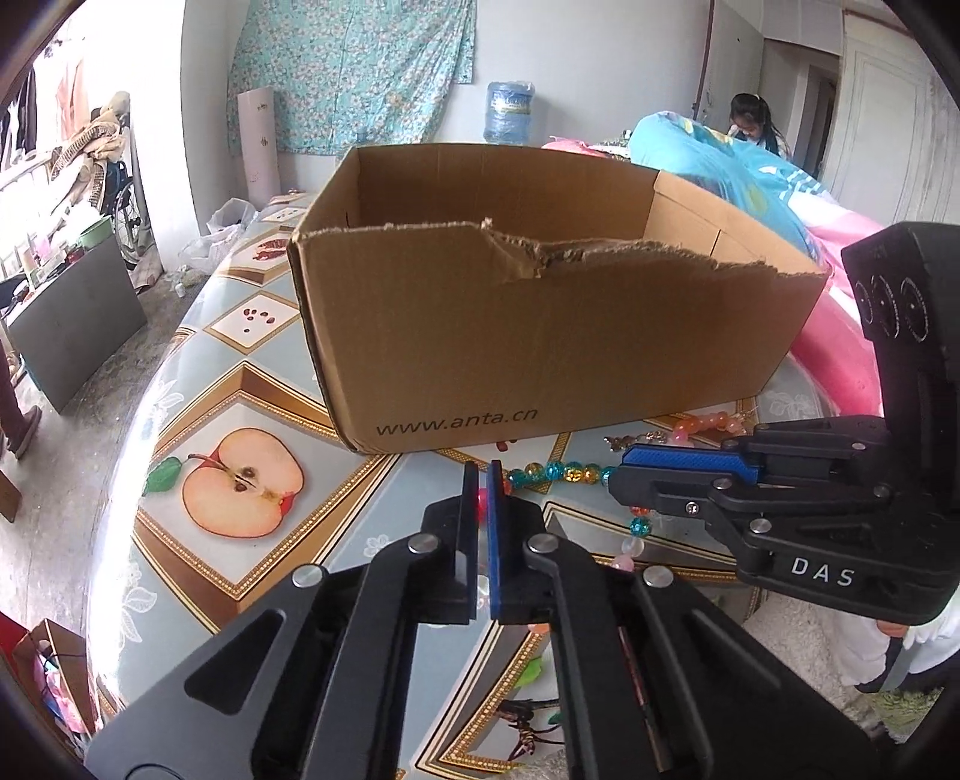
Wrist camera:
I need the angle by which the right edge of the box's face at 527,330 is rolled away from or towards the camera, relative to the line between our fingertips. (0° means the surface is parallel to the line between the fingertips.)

away from the camera by 12 degrees

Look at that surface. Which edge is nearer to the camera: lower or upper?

the upper edge

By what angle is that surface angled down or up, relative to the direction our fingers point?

down by 32 degrees

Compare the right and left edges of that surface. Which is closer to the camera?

the left edge

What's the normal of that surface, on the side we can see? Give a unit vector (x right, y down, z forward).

x=0.20, y=0.73, z=-0.65

